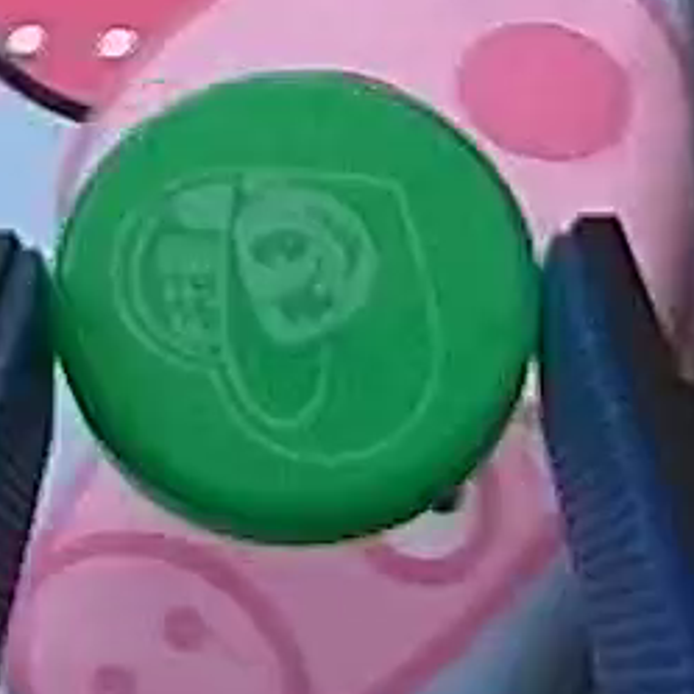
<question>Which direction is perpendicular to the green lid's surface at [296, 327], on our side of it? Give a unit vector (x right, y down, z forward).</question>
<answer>(-0.01, -0.26, -0.97)</answer>
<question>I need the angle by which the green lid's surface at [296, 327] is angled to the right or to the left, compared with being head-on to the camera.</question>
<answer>left by 2°</answer>
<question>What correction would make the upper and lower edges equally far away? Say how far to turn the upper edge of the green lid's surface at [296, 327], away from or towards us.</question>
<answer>turn it towards us by 16°</answer>
